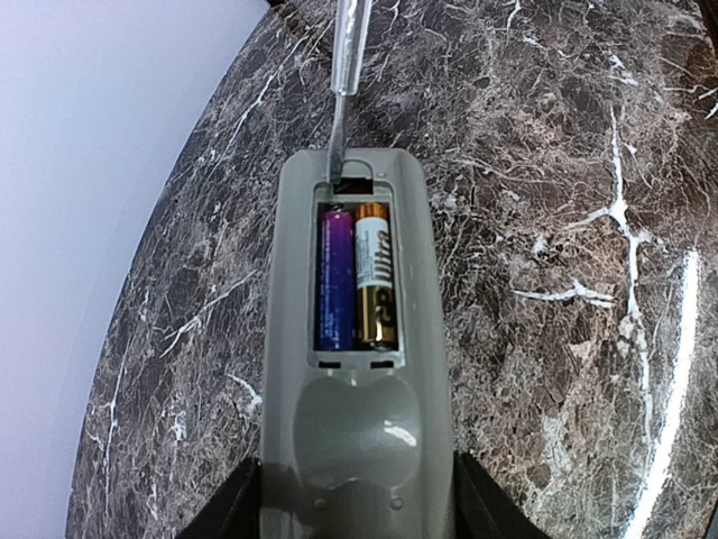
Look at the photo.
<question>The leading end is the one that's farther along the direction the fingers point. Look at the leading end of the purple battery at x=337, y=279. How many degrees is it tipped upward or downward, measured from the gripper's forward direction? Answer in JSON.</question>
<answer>{"direction": "up", "degrees": 39}</answer>
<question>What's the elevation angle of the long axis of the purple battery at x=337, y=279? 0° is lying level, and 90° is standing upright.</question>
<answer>5°.</answer>
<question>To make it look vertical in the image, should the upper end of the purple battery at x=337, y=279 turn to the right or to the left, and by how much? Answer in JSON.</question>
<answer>{"turn": "left", "degrees": 2}</answer>
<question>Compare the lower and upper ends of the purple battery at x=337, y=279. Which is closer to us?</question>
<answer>The lower end.</answer>
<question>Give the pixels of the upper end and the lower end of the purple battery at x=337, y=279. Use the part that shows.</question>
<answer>x=339, y=209 and x=334, y=350</answer>
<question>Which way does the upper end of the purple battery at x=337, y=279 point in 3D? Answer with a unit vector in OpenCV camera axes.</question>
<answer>x=0.01, y=-0.89, z=0.46</answer>
